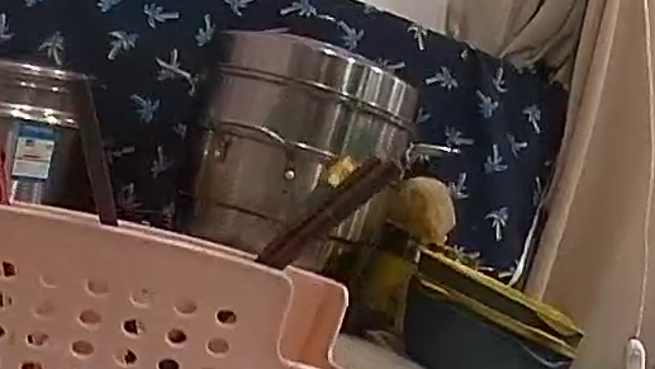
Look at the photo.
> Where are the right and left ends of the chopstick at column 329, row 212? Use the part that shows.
column 396, row 160 and column 262, row 266
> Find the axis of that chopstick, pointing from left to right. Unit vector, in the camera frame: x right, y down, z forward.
(0.74, -0.67, -0.01)
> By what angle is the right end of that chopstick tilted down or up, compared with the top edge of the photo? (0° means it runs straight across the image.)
38 deg up
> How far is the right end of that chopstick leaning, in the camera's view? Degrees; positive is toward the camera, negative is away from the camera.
2
